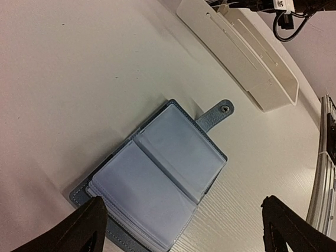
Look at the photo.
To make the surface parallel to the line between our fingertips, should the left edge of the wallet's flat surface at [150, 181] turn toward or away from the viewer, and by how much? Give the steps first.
Normal (right, down, forward): x=0.50, y=-0.36, z=-0.79
Line between the fingertips: x=1.00, y=0.00, z=-0.08
Result: turn it 34 deg away from the viewer

